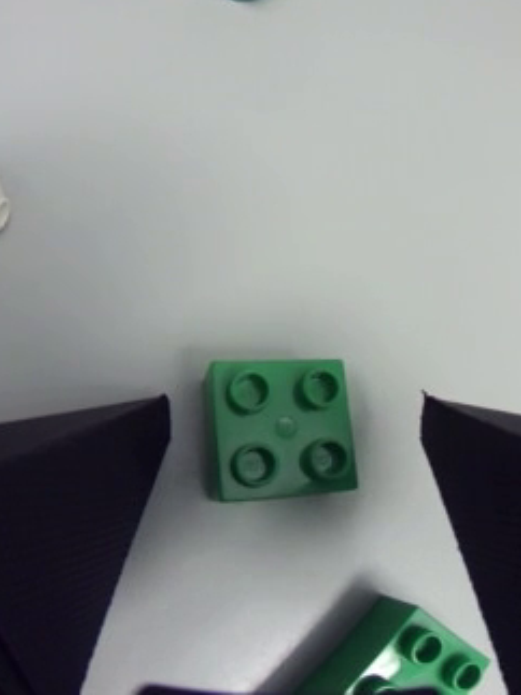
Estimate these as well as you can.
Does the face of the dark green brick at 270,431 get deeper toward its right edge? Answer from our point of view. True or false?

true

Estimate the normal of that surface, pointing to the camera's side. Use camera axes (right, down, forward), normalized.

(0.17, -0.30, -0.94)

